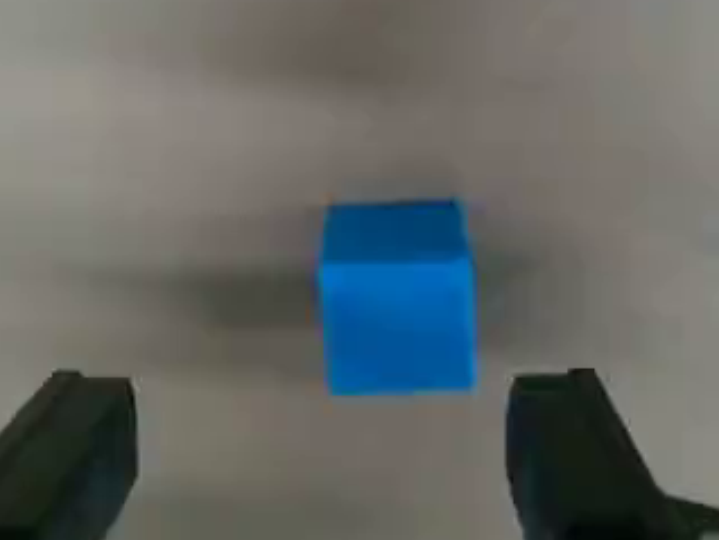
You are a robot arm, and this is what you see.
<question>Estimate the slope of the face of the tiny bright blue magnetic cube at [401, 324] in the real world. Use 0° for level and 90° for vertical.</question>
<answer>2°.</answer>
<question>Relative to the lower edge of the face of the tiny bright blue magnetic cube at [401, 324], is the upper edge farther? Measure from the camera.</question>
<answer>No.</answer>
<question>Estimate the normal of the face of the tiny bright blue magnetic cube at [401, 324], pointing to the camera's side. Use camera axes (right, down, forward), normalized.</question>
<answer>(-0.03, 0.43, -0.90)</answer>
